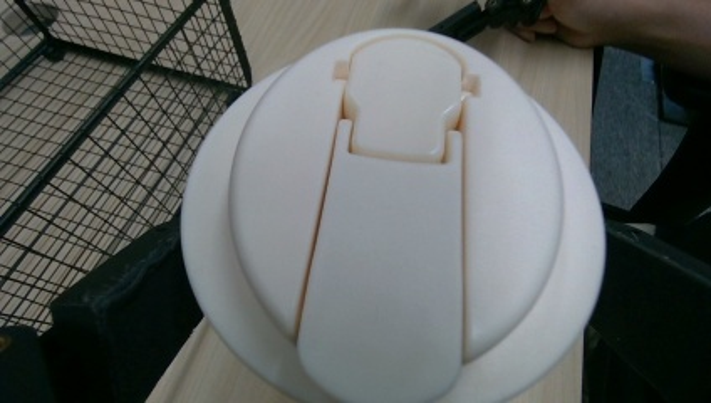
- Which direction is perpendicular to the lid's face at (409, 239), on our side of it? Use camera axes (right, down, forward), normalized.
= [-0.01, -0.43, -0.90]
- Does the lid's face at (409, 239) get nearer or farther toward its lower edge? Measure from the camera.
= Nearer.
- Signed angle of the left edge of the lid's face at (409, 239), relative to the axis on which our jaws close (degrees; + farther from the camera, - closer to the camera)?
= 1
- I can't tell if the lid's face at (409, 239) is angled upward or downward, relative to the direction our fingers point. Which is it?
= Upward.
